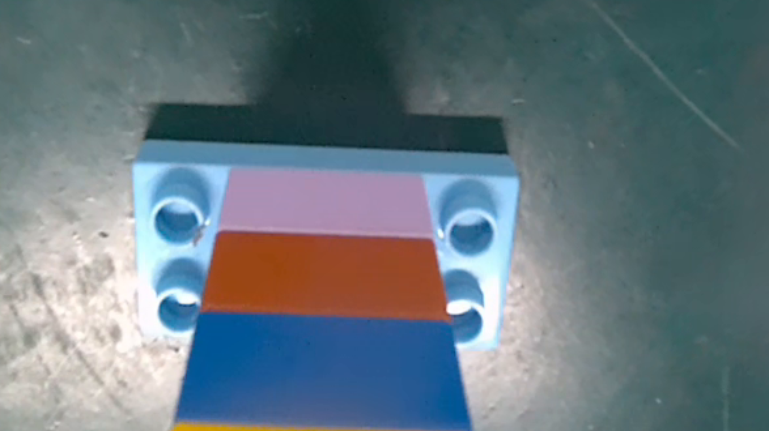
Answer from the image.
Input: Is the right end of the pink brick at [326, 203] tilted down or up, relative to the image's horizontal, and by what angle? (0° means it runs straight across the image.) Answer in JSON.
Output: {"direction": "down", "degrees": 2}
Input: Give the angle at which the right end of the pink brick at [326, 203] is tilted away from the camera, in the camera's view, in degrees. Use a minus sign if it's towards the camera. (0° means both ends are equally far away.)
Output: 4
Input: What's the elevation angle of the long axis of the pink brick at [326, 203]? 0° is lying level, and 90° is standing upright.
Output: 0 deg.
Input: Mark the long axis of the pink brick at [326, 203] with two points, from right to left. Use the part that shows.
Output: [432, 207] and [221, 199]
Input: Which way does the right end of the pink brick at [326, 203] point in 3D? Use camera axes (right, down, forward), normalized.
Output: x=0.99, y=0.03, z=0.13
